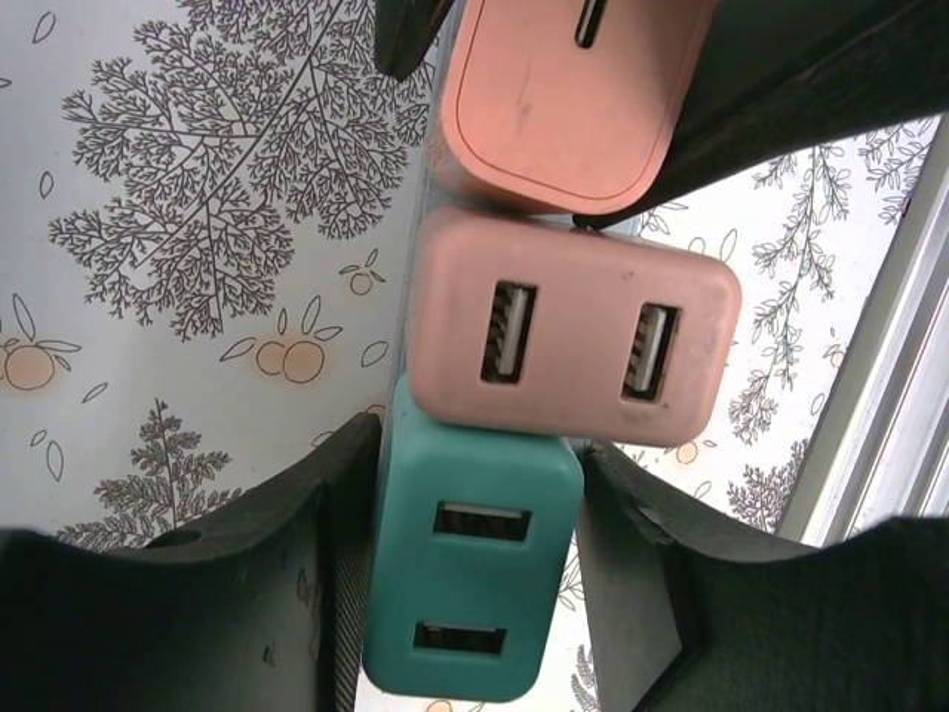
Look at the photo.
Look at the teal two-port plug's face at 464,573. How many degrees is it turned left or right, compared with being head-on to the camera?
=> 6 degrees right
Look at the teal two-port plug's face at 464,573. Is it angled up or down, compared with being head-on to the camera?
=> down
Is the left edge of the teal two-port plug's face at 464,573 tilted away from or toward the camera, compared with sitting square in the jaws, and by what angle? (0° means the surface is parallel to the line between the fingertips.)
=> 7 degrees toward
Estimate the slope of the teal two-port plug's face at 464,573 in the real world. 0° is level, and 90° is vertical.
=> 13 degrees
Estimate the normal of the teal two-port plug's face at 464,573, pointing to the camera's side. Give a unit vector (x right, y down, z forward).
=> x=0.10, y=0.26, z=-0.96
